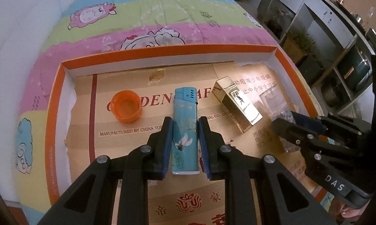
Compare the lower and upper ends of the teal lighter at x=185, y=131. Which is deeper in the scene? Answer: upper
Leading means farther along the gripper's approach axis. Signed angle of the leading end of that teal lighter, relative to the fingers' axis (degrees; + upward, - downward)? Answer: 39
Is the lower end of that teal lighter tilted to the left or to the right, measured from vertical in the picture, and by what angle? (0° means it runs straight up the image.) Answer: 0°
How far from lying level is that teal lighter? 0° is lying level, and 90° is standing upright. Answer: 0°
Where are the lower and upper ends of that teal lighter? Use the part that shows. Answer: x=185, y=174 and x=185, y=87
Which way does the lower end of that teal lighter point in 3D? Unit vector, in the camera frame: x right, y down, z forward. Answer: x=0.01, y=0.91, z=-0.42
